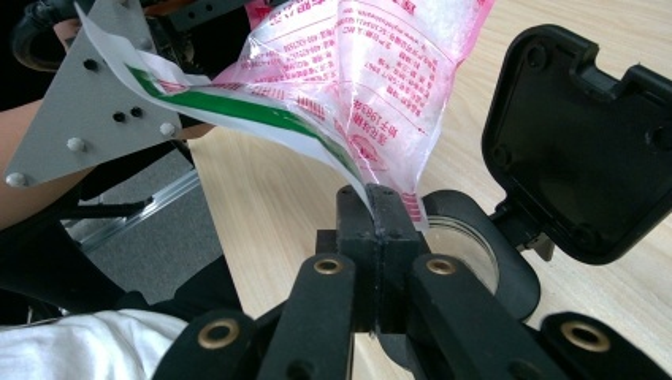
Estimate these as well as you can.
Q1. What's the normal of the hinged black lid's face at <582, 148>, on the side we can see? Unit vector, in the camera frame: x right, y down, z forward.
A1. [-0.93, 0.33, -0.12]

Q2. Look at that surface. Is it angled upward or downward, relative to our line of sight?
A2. Down.

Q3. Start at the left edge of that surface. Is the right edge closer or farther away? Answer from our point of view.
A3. Closer.

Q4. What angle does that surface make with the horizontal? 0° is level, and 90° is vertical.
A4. 78 deg.

